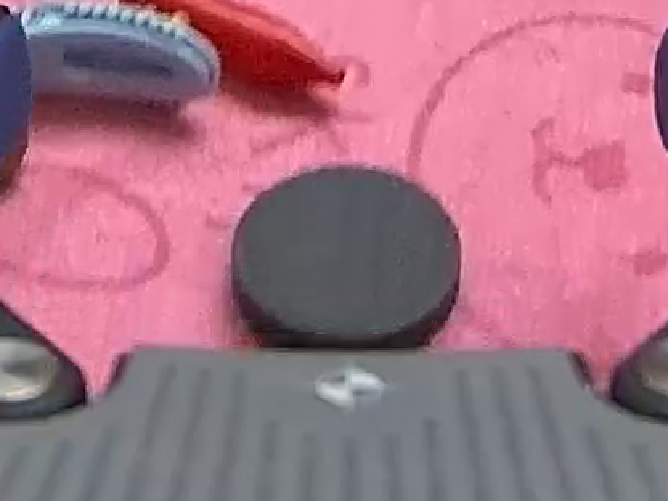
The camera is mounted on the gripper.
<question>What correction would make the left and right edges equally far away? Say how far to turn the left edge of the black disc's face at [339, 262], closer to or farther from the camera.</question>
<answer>0°</answer>
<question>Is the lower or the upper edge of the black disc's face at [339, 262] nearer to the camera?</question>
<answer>lower</answer>
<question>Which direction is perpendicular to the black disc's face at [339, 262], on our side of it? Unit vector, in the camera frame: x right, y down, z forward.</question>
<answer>[-0.01, -0.62, -0.79]</answer>
